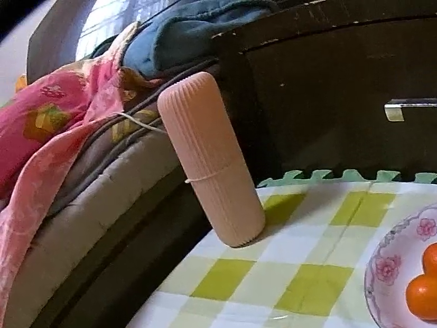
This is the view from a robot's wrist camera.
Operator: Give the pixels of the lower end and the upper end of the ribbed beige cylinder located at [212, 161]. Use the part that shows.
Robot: [248, 241] and [180, 80]
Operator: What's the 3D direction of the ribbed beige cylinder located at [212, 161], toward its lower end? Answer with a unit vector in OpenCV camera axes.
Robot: [0.40, 0.86, 0.32]
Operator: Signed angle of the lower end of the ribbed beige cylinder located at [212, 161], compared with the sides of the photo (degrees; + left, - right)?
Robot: -23
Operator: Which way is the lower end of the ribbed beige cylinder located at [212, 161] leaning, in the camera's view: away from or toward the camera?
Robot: away
